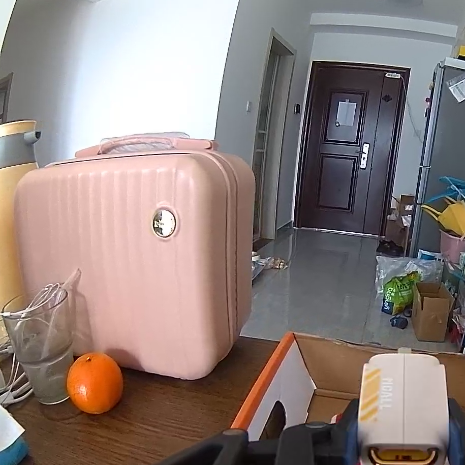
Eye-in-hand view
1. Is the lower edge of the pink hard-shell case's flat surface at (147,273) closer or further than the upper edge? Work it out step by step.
Normal (right, down, forward): x=-0.34, y=0.21, z=-0.91
Result: further
